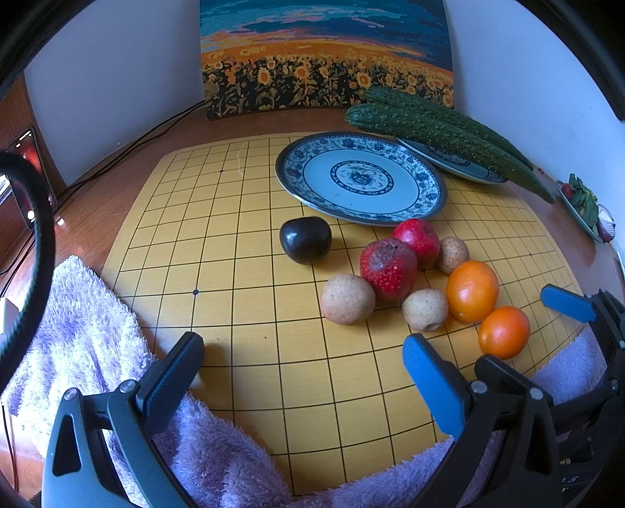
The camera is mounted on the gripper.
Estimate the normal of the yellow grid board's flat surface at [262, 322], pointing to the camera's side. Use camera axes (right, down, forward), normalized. [0.03, -0.63, -0.78]
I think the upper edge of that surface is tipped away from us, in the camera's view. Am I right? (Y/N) Y
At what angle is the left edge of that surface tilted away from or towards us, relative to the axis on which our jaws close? Away by 1°.
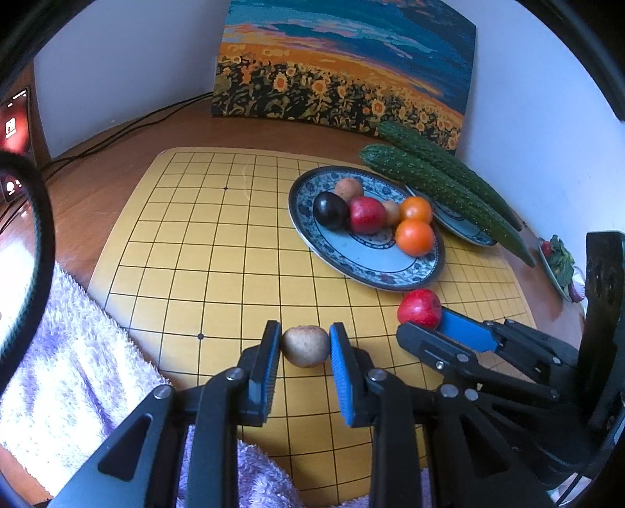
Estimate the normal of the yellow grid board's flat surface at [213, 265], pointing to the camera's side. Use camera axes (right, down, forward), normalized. [0.24, -0.61, -0.75]
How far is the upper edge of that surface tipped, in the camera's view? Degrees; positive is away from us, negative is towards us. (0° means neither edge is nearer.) 35
